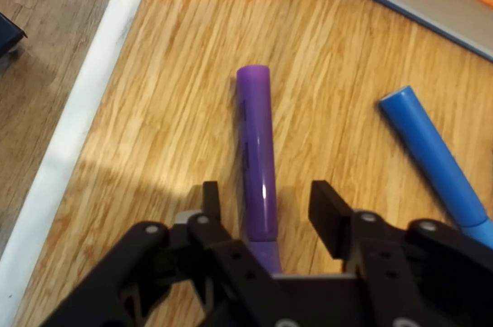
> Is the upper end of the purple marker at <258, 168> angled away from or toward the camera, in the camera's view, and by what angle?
Away from the camera by 2°.
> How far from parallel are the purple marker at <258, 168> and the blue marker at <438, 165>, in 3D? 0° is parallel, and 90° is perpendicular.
31°.
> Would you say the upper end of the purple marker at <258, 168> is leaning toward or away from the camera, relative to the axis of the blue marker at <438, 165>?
Away from the camera.
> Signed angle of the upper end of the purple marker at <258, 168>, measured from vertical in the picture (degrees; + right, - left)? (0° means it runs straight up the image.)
-2
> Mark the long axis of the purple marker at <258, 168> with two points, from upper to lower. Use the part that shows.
<254, 64> and <261, 273>
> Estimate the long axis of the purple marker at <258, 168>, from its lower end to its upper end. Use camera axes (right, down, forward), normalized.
x=-0.03, y=-1.00, z=0.05
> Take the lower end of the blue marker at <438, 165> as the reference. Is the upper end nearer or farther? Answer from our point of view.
Nearer.
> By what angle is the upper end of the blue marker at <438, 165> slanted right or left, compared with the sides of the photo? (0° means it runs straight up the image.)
Left by 31°.
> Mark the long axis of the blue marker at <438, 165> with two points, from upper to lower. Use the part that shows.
<393, 92> and <489, 250>
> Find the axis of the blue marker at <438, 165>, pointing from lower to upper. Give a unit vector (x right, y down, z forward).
x=-0.53, y=-0.85, z=-0.09
